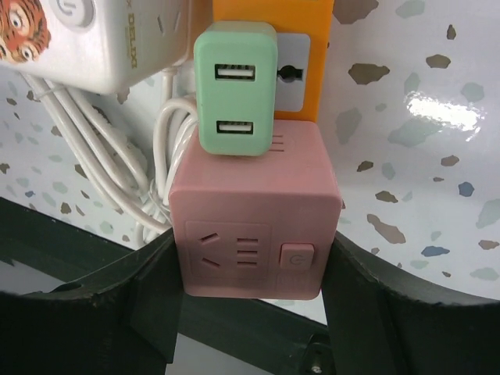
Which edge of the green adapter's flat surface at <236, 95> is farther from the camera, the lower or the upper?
lower
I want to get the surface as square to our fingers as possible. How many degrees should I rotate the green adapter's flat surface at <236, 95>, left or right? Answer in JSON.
{"turn": "left", "degrees": 2}
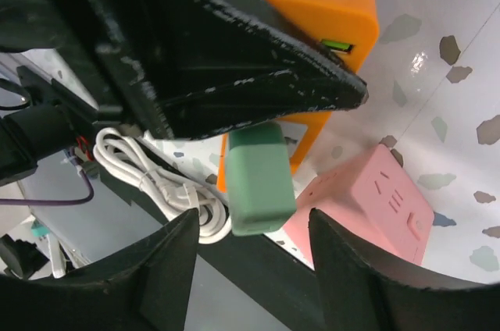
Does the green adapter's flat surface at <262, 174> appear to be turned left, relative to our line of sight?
no
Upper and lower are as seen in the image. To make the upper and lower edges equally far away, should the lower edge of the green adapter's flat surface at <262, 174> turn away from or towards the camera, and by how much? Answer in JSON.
{"turn": "away", "degrees": 15}
